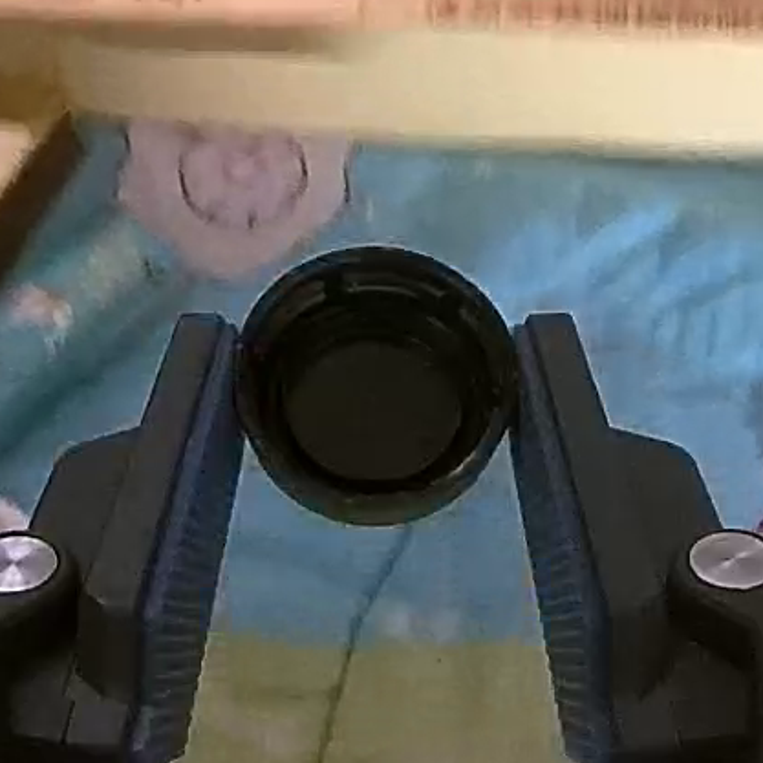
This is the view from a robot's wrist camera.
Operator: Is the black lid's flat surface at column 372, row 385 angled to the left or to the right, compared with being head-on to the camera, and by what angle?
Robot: left by 8 deg
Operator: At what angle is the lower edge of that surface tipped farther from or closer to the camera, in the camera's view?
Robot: farther by 3 deg
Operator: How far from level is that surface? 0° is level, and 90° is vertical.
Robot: 29 deg
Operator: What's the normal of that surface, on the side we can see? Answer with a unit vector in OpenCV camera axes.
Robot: x=-0.12, y=0.04, z=-0.99
